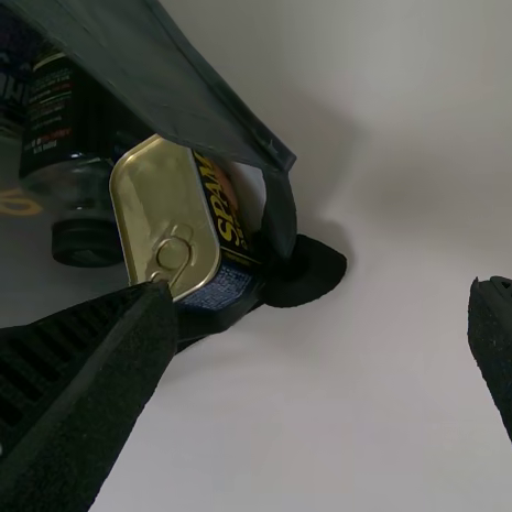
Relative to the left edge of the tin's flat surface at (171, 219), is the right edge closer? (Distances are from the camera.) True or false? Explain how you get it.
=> Normal (right, down, forward): (-0.47, -0.23, -0.85)
Result: True
